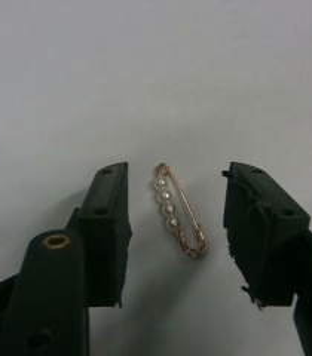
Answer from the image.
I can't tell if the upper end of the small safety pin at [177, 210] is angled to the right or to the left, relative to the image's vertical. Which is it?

To the left

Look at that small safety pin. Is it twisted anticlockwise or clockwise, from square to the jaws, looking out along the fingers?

Anticlockwise

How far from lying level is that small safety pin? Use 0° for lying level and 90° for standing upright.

1 degree

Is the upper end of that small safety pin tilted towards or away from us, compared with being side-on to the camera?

Away from us

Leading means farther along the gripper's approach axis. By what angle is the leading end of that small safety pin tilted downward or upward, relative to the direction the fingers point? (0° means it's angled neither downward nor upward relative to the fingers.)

Upward by 47 degrees

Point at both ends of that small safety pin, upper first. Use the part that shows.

[159, 164] and [197, 256]

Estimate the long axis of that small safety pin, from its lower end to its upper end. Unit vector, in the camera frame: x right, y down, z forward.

(-0.34, -0.85, 0.40)

